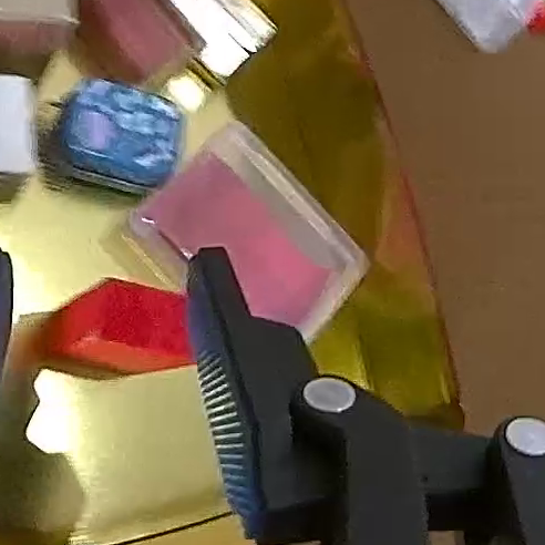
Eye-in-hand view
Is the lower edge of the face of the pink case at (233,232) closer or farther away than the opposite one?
closer
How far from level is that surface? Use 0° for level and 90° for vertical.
4°
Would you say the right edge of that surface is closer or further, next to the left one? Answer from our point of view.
further
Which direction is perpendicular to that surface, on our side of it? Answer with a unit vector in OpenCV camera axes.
[0.43, -0.10, -0.90]
